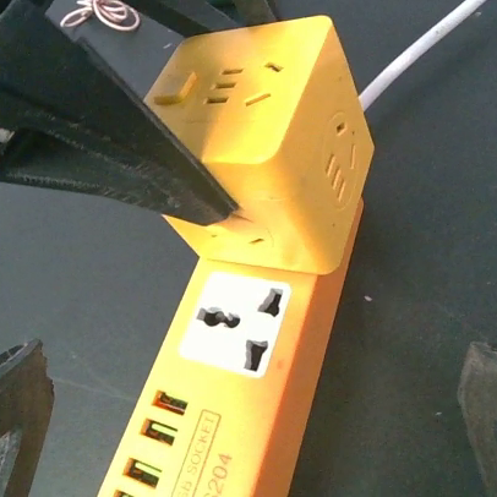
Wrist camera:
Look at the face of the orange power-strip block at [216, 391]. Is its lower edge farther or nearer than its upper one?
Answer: nearer
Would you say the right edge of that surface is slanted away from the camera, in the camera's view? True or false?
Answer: false
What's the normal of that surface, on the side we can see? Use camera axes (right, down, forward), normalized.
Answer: x=-0.30, y=-0.44, z=-0.84
